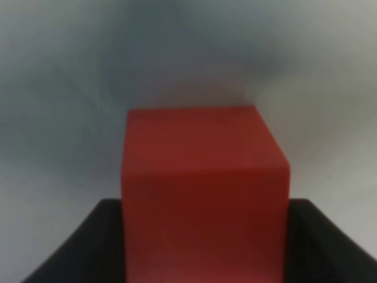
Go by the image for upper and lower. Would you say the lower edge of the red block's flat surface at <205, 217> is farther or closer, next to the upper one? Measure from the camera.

Farther

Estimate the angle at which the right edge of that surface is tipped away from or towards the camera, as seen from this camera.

Away by 8 deg

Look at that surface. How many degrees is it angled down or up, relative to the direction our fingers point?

Up by 8 deg

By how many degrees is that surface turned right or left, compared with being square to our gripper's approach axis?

Right by 6 deg

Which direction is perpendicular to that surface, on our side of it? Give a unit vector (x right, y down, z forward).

[0.09, 0.34, -0.93]

